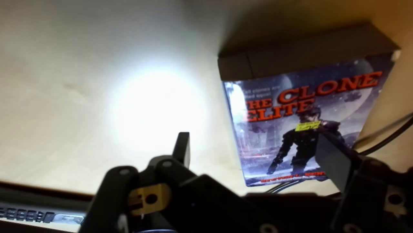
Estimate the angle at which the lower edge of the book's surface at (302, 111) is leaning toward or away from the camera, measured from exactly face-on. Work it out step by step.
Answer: Normal (right, down, forward): [0.05, 0.76, -0.65]
Result: 52° away from the camera
